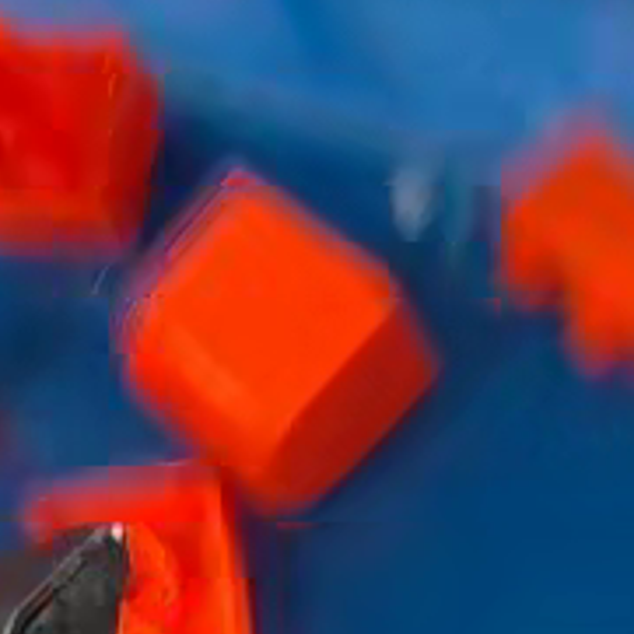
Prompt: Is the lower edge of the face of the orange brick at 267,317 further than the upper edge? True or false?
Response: false

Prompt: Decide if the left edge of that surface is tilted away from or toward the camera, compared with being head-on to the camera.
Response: away

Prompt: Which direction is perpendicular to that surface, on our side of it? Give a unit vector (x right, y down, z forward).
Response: x=-0.18, y=-0.38, z=-0.91

